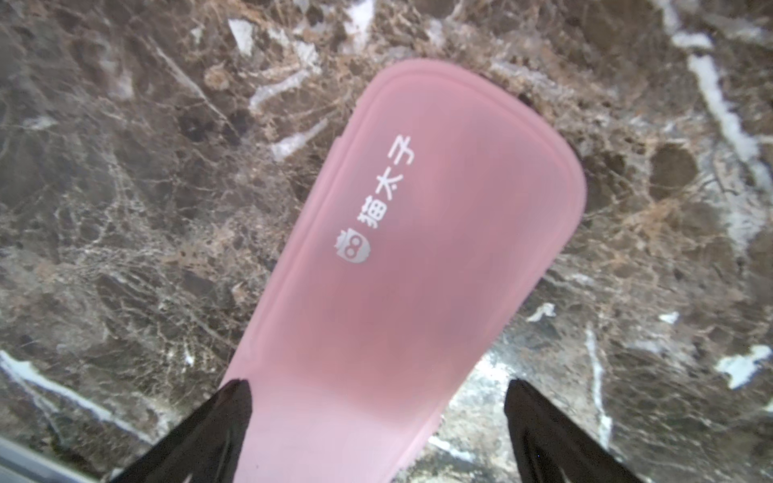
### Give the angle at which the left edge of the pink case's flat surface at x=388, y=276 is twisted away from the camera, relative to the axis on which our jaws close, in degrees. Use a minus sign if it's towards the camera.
2

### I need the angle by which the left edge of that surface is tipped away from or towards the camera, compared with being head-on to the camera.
0 degrees

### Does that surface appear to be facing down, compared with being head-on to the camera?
Yes

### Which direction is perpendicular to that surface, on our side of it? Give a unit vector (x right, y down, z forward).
[0.00, 0.23, -0.97]

